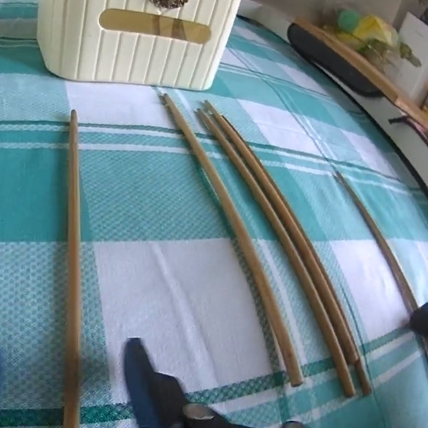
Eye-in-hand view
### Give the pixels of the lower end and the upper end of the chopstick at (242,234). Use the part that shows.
(296,386) and (163,94)

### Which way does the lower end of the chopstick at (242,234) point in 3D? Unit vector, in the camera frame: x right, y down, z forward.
(0.35, 0.75, -0.56)

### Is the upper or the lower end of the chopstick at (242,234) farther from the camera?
The upper end

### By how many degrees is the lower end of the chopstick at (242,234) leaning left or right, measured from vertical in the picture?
Right by 25°

